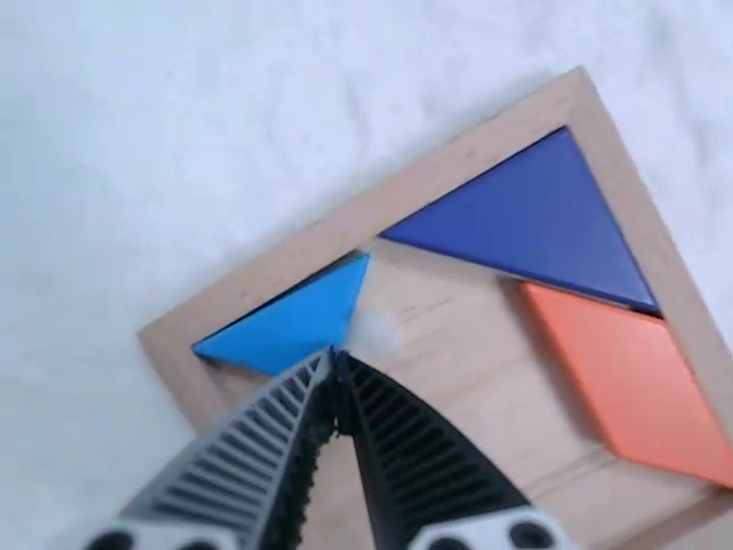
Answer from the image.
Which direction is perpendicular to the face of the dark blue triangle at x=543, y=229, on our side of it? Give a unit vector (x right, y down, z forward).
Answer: x=-0.03, y=0.11, z=-0.99
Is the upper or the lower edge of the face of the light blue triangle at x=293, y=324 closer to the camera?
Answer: Upper
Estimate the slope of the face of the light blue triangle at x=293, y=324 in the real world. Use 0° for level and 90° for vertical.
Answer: 2 degrees
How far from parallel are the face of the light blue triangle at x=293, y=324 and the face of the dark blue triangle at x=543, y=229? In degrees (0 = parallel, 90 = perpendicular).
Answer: 1 degree
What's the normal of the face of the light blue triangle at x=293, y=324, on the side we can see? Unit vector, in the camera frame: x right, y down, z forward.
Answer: x=-0.02, y=0.12, z=-0.99
